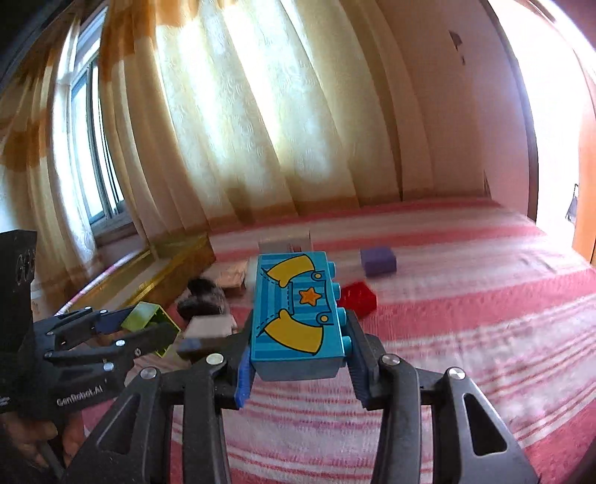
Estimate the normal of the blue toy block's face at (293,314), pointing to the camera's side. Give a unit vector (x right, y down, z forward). x=-0.03, y=-0.77, z=-0.64
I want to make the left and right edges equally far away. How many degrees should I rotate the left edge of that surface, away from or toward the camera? turn it 3 degrees toward the camera
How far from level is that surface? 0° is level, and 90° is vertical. 20 degrees
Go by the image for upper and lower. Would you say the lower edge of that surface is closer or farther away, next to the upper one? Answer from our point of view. closer
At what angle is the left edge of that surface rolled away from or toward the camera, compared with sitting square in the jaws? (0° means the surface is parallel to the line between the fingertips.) 2 degrees away
